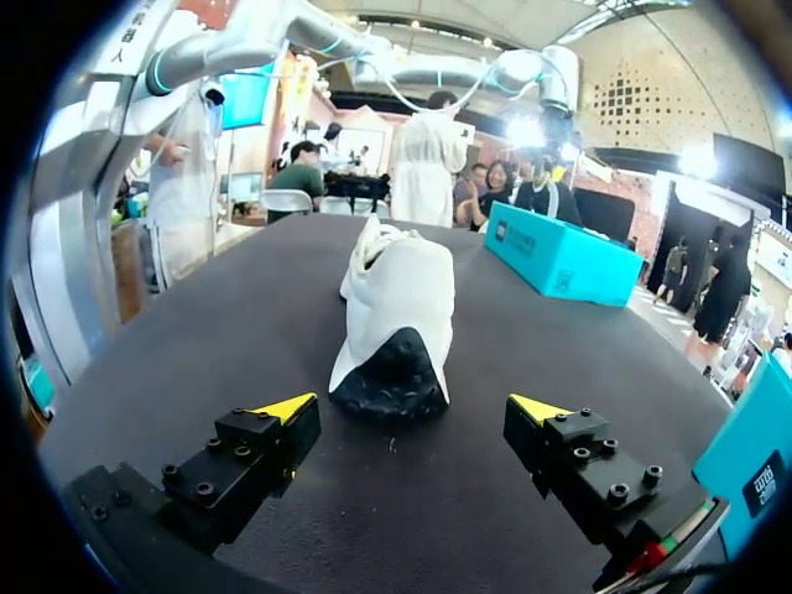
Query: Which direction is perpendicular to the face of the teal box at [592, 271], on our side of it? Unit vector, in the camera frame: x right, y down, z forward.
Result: (0.04, 0.45, -0.89)
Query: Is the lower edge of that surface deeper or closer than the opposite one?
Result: Deeper
